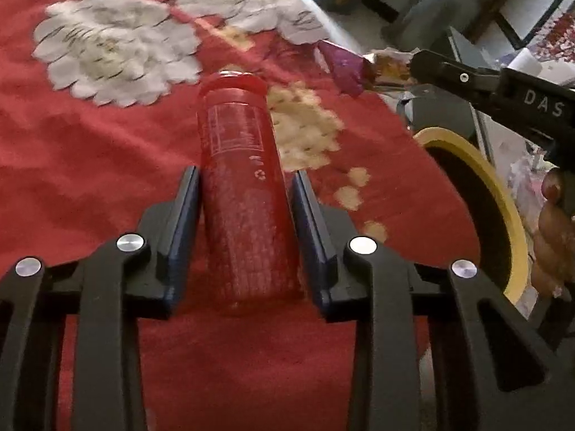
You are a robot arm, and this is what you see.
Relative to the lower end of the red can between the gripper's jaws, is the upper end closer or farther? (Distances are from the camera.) Farther
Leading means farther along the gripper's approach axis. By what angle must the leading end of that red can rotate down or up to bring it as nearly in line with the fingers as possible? Turn it 31° down
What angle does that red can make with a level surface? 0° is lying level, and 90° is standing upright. 2°
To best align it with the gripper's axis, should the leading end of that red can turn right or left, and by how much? Turn it 7° right
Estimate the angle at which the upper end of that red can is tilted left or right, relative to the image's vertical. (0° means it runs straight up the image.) 7° left
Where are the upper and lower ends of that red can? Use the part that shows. column 230, row 71 and column 257, row 305
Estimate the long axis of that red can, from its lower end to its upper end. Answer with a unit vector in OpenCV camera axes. x=-0.17, y=-0.91, z=0.38
